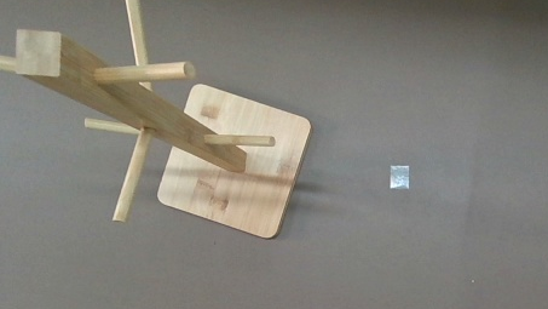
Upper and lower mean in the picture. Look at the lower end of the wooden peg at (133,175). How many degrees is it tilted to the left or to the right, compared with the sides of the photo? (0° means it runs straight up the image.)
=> Left by 17°
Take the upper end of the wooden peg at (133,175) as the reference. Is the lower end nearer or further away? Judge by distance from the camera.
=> Nearer
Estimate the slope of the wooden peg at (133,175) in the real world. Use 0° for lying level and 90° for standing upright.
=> 18°
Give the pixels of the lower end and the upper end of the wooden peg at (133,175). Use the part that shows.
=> (119,222) and (147,128)
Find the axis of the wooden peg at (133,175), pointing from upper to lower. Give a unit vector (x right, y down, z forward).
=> (-0.20, 0.86, -0.46)
